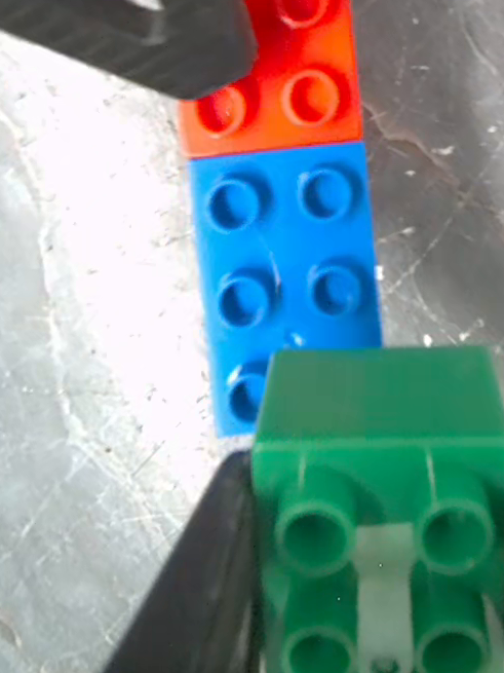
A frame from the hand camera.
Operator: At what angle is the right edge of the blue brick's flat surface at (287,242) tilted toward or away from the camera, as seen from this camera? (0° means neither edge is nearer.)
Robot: Toward by 6°
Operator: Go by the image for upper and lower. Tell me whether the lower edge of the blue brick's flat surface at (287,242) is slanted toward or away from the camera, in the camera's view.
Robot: Away
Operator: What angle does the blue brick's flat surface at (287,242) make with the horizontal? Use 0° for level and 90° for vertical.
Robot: 1°
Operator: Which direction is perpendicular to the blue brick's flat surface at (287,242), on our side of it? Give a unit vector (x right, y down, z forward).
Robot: x=-0.14, y=0.34, z=-0.93
